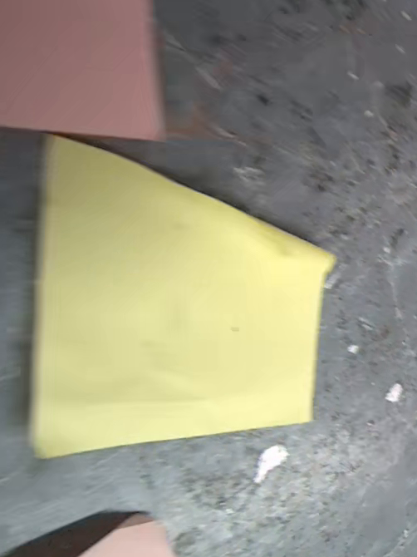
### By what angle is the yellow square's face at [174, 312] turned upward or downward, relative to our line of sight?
down by 5 degrees

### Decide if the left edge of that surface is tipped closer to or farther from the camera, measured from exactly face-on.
closer

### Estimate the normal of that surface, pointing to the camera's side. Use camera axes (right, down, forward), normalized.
x=0.40, y=0.04, z=-0.92

